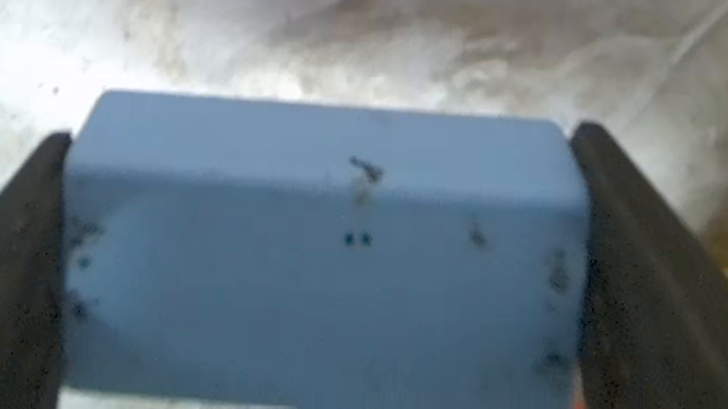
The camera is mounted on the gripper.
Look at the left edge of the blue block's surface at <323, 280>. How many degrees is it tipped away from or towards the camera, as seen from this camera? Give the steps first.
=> Normal (right, down, forward): (0.04, 0.52, -0.85)
Result: 0 degrees.
